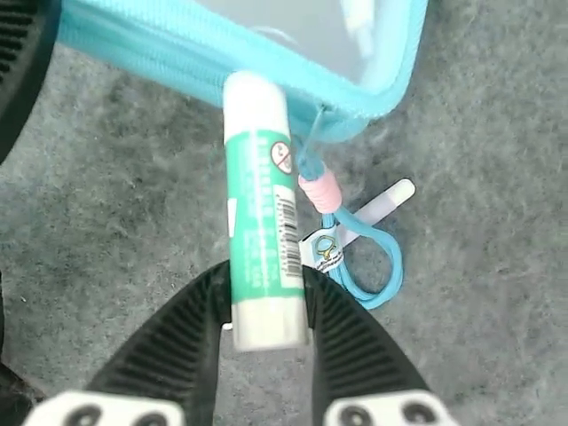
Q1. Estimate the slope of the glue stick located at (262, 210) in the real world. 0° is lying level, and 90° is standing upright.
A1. 33°.

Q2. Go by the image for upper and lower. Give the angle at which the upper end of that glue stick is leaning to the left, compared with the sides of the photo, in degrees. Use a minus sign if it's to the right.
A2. 5

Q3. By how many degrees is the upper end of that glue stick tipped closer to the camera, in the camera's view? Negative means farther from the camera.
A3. -21

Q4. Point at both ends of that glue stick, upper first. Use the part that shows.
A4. (250, 71) and (273, 348)

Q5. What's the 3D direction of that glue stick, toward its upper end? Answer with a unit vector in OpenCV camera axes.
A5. (-0.09, -0.94, 0.31)

